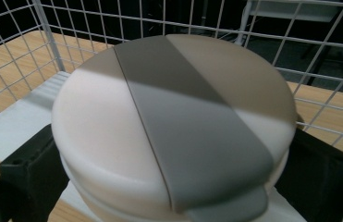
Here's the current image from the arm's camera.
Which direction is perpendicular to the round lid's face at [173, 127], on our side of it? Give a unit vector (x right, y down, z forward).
(0.05, -0.65, -0.76)
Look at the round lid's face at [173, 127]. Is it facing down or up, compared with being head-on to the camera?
Up
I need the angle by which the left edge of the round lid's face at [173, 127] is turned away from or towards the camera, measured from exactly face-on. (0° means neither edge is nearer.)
Towards by 4 degrees
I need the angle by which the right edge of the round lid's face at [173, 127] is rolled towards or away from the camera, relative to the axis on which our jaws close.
Towards by 3 degrees
